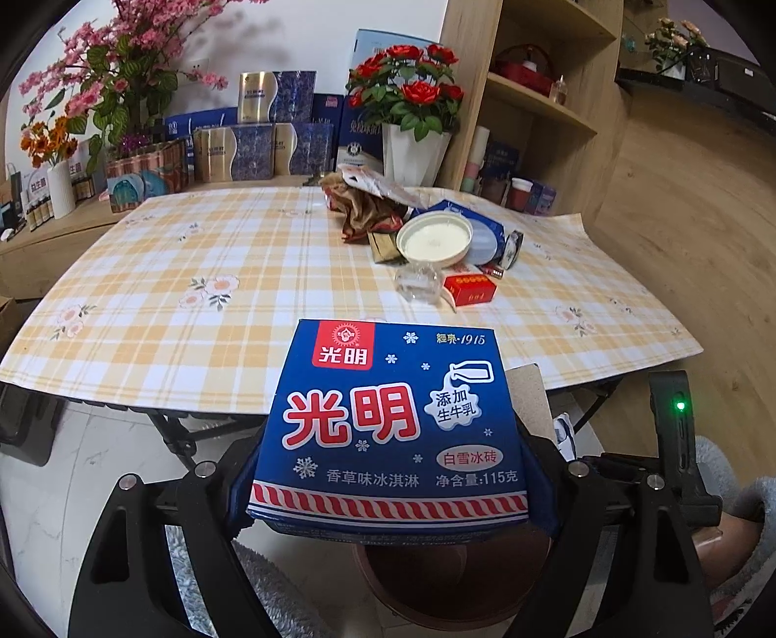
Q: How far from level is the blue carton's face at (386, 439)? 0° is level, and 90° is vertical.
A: 7°.
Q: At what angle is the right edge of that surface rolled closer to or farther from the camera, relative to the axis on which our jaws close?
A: 3° farther.
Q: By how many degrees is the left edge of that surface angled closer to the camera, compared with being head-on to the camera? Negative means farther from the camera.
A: 4
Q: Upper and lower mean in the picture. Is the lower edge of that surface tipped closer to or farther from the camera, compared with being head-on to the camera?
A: Closer.
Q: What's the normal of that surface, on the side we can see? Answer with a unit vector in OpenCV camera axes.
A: [0.06, -0.73, -0.68]
